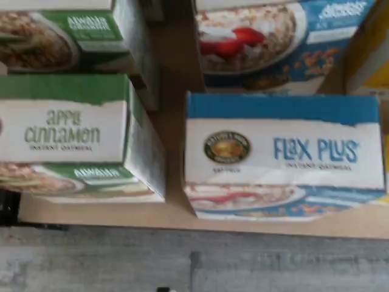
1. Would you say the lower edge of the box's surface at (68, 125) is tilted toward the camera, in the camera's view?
yes
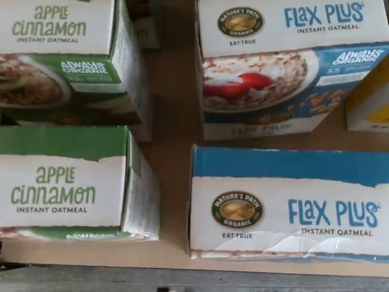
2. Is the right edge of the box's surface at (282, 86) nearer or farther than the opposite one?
farther
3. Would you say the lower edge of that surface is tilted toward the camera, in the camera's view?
no
